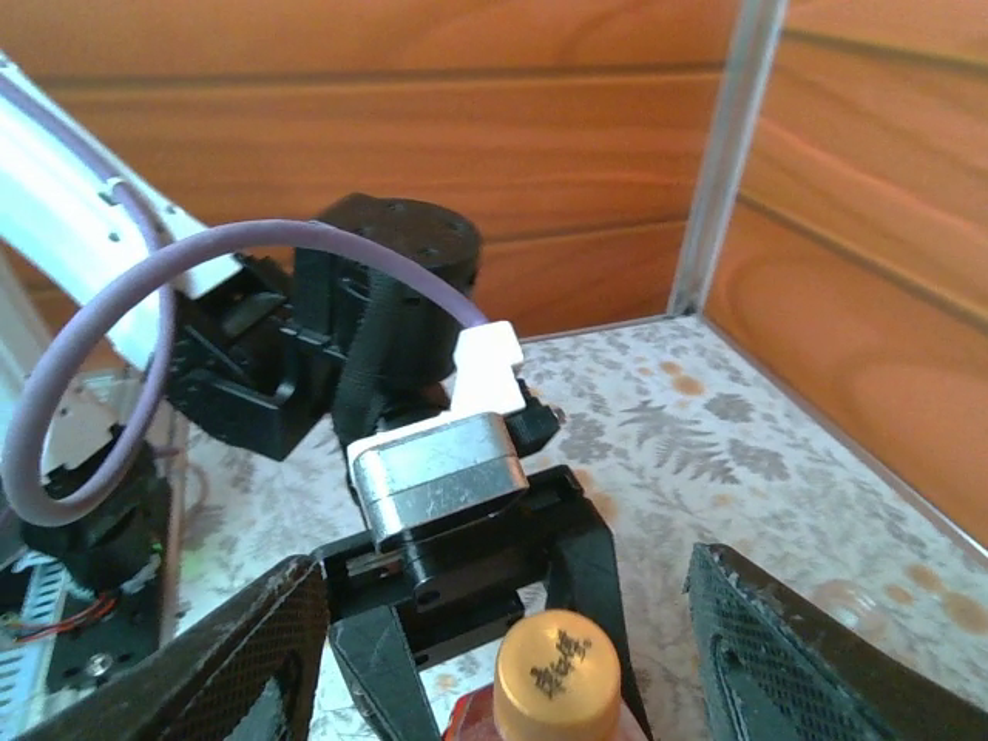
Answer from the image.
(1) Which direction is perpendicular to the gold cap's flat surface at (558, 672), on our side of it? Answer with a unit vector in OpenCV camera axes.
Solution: x=-0.01, y=-0.74, z=-0.67
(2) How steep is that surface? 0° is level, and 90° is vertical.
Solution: 7 degrees
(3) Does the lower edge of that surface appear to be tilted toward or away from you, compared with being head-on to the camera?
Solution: toward
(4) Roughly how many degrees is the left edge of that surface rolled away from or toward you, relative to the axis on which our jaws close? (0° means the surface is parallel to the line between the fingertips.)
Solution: toward by 1 degree
